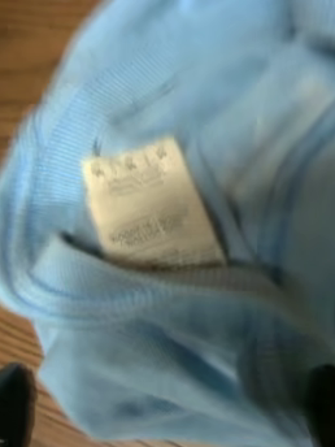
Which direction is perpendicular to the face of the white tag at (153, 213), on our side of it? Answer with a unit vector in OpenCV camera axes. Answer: [-0.17, -0.19, -0.97]
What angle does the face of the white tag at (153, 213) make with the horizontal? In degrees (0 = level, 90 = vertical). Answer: 14 degrees
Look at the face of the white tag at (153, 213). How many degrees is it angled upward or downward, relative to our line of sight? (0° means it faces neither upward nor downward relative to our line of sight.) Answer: Upward by 12 degrees
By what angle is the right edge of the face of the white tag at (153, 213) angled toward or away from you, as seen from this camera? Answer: Toward me by 12 degrees
